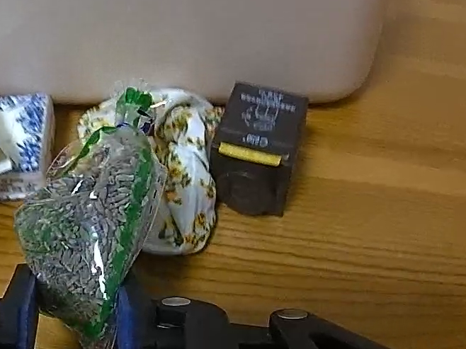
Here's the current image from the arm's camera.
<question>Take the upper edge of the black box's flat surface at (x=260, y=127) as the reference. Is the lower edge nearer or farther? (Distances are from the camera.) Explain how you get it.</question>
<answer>Normal (right, down, forward): (0.05, -0.65, -0.76)
Result: nearer</answer>
